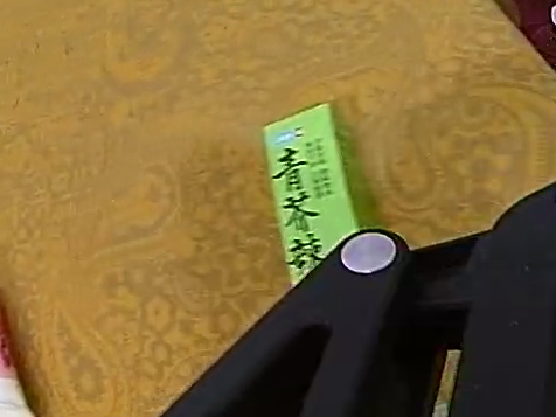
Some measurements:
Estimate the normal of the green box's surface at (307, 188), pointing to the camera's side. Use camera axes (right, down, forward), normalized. [-0.49, -0.35, -0.80]
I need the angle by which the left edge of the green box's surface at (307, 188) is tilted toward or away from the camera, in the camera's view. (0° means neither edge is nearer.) Away from the camera by 29°.
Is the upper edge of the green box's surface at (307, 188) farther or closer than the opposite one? Farther.
